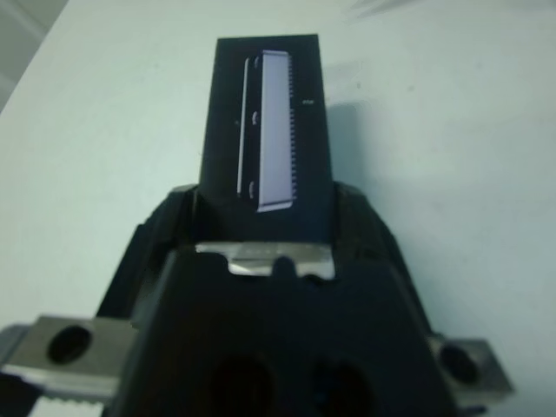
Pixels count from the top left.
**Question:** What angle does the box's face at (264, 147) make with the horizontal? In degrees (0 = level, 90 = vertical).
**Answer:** 19 degrees

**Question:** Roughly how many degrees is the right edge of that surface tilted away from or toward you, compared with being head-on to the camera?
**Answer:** 5 degrees toward

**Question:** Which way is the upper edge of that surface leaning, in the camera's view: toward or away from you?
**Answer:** away

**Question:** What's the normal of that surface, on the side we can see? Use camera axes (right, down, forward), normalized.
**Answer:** x=-0.02, y=-0.35, z=-0.93

